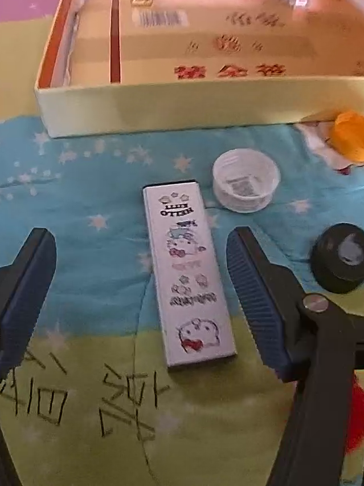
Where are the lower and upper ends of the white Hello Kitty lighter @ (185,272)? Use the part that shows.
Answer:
(197,363) and (171,181)
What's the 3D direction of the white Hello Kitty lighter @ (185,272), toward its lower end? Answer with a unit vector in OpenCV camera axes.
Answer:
[0.14, 0.89, -0.43]
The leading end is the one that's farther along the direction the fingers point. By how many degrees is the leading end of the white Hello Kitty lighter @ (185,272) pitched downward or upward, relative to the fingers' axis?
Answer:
Upward by 32 degrees
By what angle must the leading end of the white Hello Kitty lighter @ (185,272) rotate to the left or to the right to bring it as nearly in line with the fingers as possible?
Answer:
Turn it to the right by 5 degrees
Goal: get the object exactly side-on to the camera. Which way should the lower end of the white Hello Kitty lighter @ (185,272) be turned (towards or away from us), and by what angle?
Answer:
Turn it away from us by 22 degrees
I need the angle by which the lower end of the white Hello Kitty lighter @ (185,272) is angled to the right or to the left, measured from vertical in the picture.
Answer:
To the right by 8 degrees
